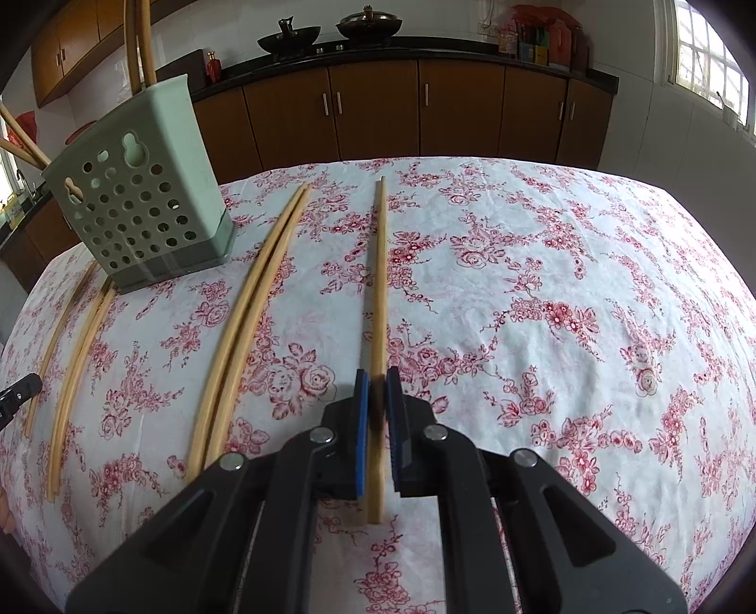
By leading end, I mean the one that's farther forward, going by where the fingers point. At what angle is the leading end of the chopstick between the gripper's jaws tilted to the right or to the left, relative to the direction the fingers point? To the right by 2 degrees
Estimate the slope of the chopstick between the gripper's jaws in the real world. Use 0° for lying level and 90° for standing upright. 0 degrees
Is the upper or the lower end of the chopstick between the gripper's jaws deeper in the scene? The upper end
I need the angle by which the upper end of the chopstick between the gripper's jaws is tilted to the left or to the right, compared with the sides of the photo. To the right by 2 degrees
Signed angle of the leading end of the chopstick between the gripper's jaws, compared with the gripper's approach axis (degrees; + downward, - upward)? -36
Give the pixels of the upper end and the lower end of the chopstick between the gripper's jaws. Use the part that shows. 383,176 and 373,524
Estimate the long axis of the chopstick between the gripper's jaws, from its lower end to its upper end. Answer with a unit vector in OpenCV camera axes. x=0.03, y=-0.77, z=0.64
